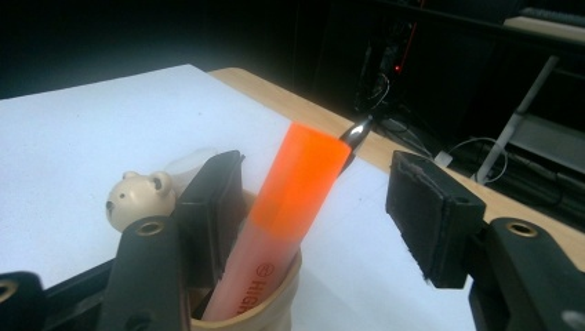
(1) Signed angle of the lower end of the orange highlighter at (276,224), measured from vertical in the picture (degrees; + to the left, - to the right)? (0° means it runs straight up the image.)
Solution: 27
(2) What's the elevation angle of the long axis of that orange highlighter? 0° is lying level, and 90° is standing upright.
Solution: 62 degrees
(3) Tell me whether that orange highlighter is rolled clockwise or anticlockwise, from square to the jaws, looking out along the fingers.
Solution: clockwise
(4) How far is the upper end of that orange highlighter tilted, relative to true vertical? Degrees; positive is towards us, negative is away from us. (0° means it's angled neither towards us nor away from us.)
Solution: -19
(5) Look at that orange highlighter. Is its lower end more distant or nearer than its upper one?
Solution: more distant
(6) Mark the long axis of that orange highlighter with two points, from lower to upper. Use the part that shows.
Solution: (223,330) and (323,132)
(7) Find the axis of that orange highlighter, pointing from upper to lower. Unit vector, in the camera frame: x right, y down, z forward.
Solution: [-0.43, 0.87, 0.26]
